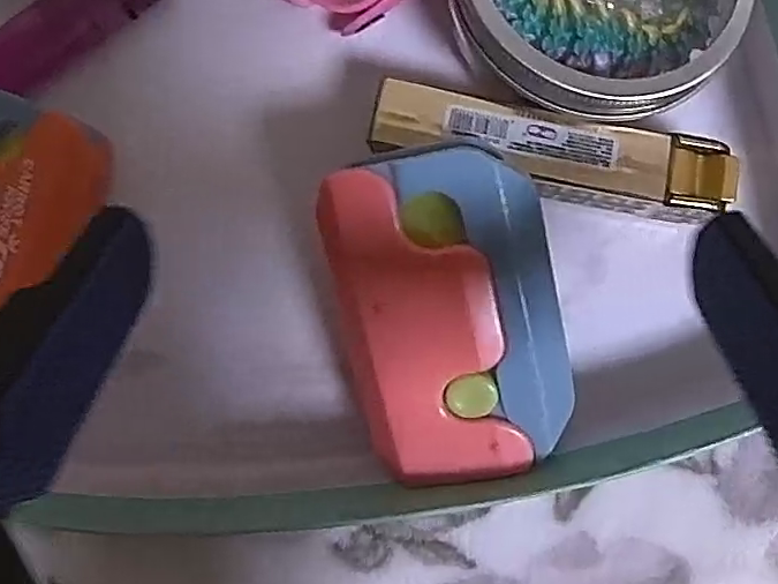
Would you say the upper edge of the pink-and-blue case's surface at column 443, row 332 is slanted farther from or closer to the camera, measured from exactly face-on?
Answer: Closer.
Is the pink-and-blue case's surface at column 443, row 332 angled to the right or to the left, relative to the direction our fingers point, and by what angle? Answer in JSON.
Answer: {"direction": "left", "degrees": 1}
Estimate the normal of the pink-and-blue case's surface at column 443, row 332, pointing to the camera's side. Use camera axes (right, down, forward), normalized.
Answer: x=-0.04, y=0.30, z=-0.95
